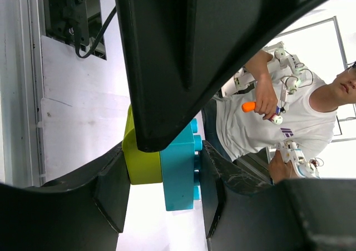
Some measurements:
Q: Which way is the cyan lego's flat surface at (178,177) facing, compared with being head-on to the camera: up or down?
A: Down
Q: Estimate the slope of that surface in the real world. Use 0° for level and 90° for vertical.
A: 70 degrees
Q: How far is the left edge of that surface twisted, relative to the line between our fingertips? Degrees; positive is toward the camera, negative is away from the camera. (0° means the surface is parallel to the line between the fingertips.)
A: 4
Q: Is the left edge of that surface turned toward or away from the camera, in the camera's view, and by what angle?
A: 7 degrees toward the camera
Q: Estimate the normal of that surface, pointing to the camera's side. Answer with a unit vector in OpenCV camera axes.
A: x=0.08, y=0.57, z=-0.82
